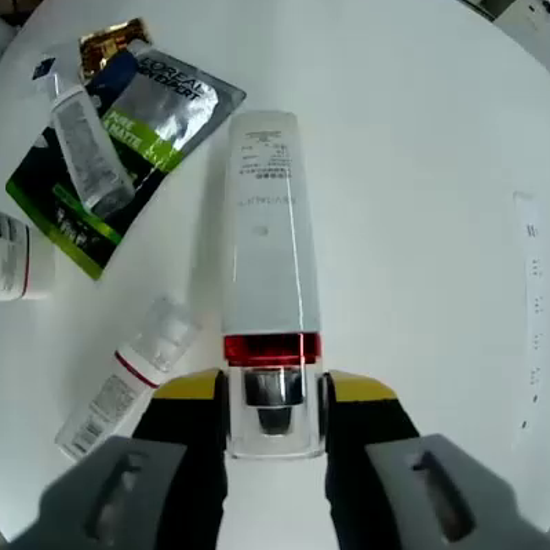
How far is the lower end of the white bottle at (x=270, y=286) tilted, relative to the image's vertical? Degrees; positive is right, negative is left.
3
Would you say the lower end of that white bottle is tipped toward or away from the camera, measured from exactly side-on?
Toward.
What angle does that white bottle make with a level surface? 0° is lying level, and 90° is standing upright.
11°.
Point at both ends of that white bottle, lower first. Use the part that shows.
(x=279, y=459) and (x=264, y=111)
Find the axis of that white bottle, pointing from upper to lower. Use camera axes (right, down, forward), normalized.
(0.05, 0.96, -0.27)
